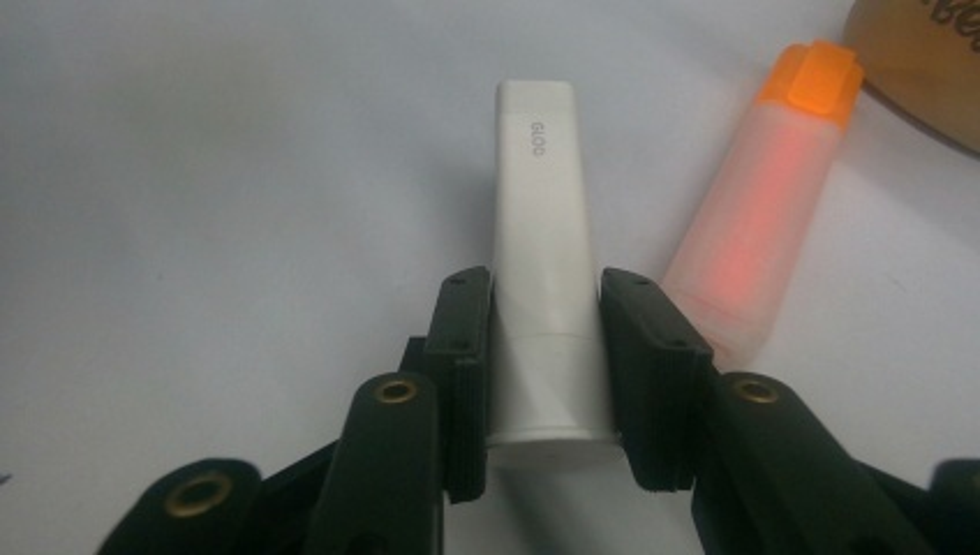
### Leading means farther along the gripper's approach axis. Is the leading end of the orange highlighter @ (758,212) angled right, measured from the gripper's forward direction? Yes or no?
Yes

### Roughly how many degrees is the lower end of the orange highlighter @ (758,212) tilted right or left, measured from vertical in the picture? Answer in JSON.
{"direction": "left", "degrees": 24}

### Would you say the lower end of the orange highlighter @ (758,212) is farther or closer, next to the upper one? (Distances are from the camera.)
Closer

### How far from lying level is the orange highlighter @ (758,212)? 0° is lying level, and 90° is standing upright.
2 deg

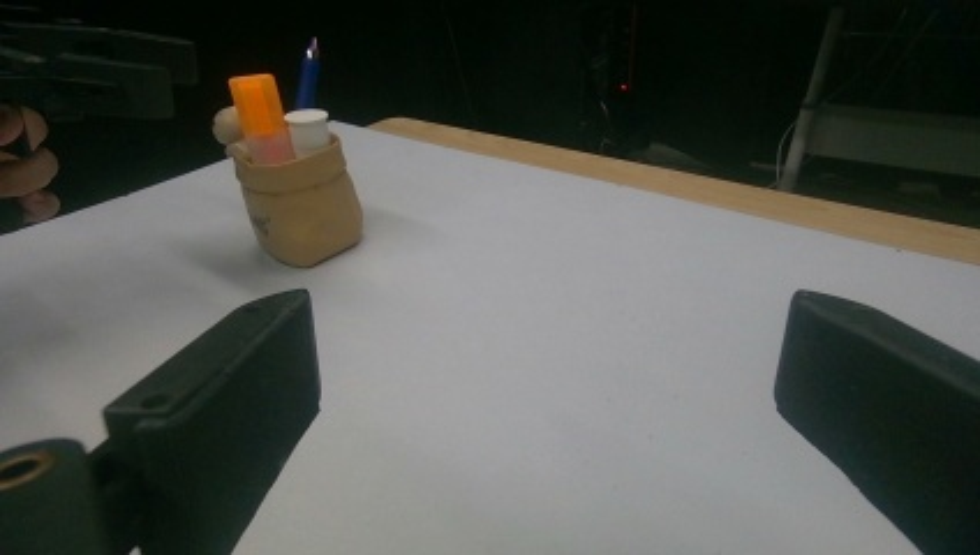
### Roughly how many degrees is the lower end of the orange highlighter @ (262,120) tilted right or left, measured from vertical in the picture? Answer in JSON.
{"direction": "right", "degrees": 17}

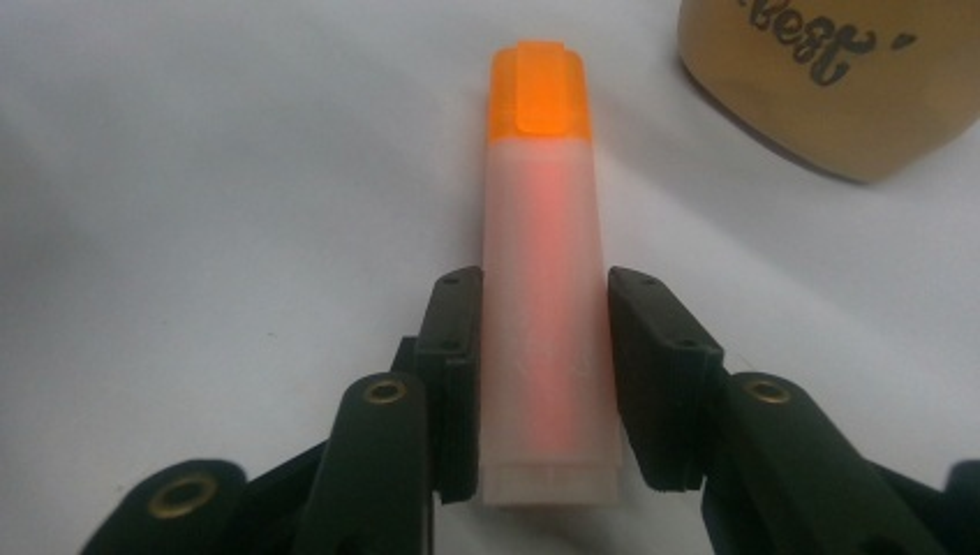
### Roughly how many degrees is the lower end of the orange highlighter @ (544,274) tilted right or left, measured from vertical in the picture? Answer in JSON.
{"direction": "right", "degrees": 2}

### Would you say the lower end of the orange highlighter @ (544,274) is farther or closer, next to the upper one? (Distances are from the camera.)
Closer

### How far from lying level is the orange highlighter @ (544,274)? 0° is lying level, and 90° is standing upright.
2 deg

